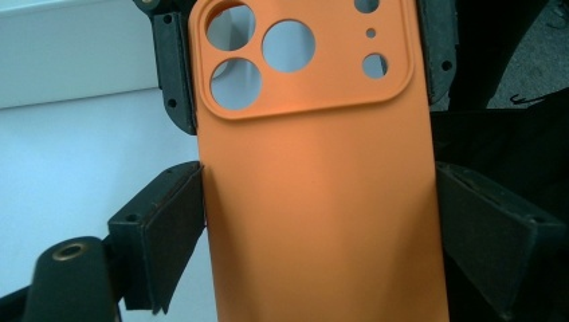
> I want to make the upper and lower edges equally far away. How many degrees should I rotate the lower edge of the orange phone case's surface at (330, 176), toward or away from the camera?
turn it toward the camera by 3°
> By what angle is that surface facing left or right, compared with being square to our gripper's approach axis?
left by 4°
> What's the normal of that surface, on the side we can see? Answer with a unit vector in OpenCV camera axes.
(-0.07, 0.00, -1.00)
